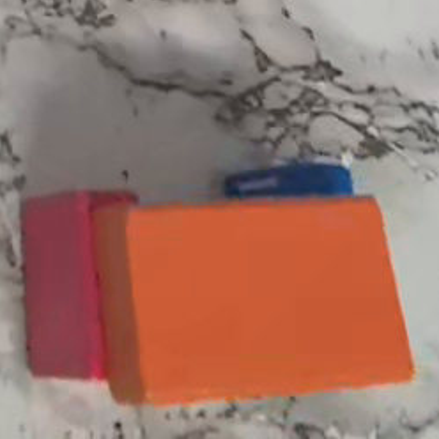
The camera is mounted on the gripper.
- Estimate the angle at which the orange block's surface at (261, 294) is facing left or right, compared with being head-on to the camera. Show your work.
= Normal (right, down, forward): (0.50, -0.08, -0.86)
Result: 31° right
